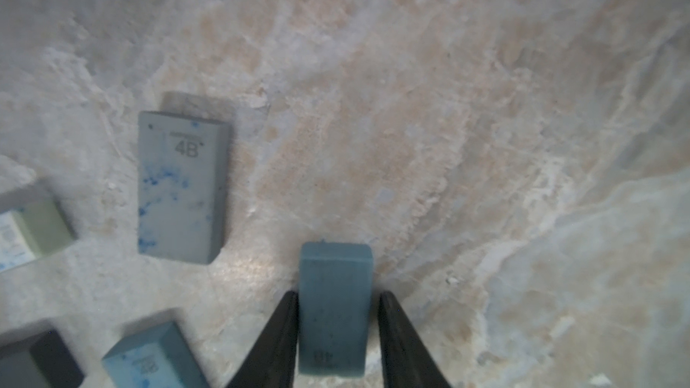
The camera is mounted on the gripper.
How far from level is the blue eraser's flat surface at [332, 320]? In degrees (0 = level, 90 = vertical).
4°.
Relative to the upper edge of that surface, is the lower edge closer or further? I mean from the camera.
Further.
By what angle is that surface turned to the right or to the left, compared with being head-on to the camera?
0°.
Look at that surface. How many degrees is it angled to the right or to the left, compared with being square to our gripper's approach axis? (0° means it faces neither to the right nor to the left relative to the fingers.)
2° right.
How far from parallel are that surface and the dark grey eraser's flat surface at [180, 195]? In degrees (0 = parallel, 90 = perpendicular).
4°.
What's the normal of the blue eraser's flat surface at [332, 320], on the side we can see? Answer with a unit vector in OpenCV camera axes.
(0.04, 0.25, -0.97)
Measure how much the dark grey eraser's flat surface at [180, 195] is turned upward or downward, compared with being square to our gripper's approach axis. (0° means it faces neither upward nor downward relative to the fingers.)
15° up.
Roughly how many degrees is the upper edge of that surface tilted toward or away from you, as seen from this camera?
20° toward.
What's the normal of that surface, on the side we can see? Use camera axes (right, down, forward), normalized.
(0.00, 0.31, -0.95)
